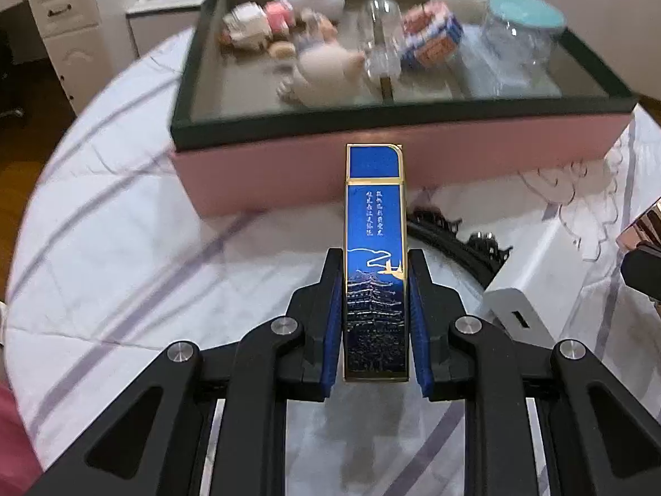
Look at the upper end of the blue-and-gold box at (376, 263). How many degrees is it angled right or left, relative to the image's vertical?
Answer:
0 deg.
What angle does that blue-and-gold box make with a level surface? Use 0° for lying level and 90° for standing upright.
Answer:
24 deg.
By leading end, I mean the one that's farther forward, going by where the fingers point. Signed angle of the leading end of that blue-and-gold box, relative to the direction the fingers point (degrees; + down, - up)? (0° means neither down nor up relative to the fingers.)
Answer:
-58
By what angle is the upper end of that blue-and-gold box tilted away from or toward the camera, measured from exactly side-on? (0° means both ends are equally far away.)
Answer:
1 deg away.
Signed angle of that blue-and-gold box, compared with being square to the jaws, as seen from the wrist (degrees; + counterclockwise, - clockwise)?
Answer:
0
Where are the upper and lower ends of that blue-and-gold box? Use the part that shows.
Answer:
(377, 144) and (375, 380)
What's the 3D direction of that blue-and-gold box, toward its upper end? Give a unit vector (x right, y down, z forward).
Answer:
x=0.03, y=-1.00, z=0.06
